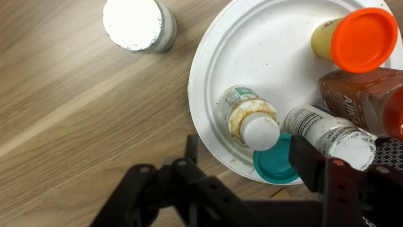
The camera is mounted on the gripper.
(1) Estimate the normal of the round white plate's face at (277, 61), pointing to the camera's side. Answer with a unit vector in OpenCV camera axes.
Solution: [0.02, 0.33, -0.94]
